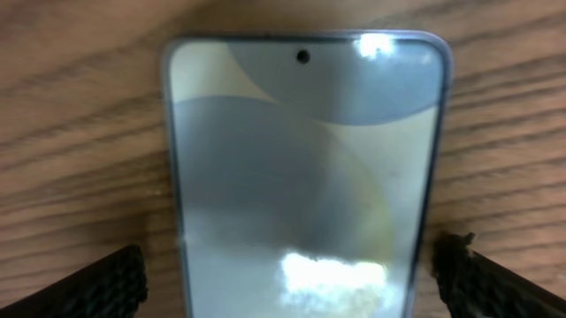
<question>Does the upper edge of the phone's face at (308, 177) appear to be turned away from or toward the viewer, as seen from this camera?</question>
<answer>toward</answer>
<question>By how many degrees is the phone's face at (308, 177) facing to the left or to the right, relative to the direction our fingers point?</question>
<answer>3 deg left</answer>
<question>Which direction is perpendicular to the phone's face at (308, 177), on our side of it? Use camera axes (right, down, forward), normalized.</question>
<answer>[-0.06, 0.29, -0.96]</answer>
